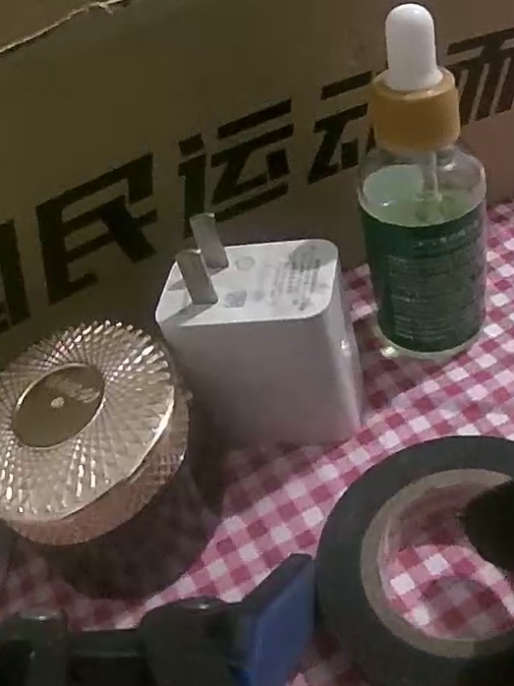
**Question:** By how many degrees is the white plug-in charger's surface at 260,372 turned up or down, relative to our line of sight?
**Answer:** Down by 48 degrees

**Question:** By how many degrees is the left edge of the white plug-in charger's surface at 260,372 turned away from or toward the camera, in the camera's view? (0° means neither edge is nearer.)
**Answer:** Away by 10 degrees

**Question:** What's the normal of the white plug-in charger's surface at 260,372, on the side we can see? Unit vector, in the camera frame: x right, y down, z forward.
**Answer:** [-0.13, 0.71, -0.69]

